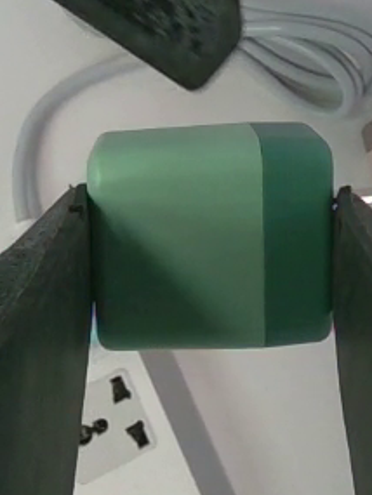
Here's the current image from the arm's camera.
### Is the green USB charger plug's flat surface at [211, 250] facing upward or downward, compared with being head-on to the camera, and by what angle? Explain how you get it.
Normal (right, down, forward): (0.00, 0.32, -0.95)
Result: Downward by 19°

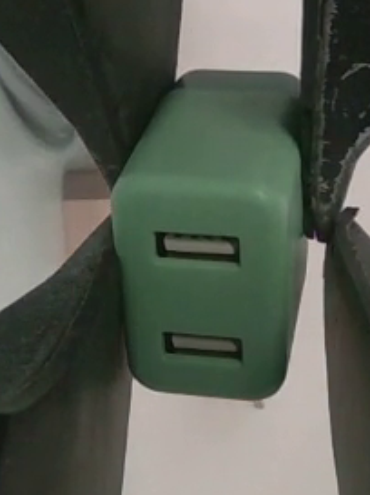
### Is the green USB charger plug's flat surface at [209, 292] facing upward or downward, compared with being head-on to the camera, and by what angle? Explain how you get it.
Normal (right, down, forward): (-0.16, 0.61, -0.78)
Result: Downward by 41°

